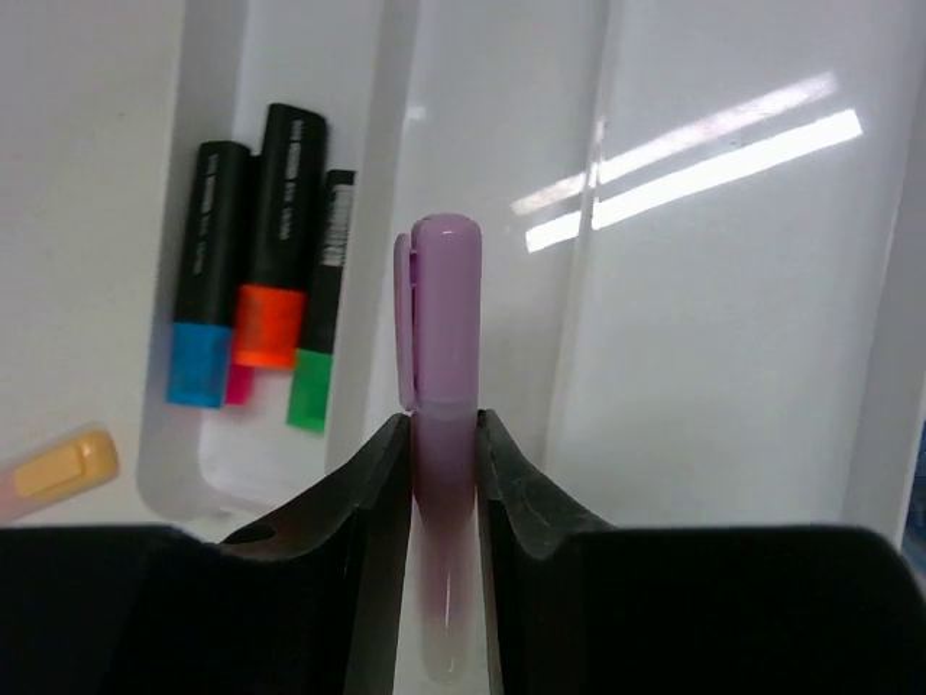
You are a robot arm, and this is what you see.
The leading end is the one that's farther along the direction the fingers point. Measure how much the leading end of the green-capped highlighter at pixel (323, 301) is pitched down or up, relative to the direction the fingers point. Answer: 44° up.
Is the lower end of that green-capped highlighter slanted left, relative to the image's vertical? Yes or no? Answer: Yes.
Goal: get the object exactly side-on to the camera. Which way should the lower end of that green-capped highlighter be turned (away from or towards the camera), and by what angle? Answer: Turn it 1° towards the camera.
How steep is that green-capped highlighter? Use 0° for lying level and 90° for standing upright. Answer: 0°.
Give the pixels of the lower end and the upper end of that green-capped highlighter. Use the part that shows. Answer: (303, 430) and (344, 170)
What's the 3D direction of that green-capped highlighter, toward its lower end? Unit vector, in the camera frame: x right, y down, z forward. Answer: [-0.17, 0.98, 0.06]
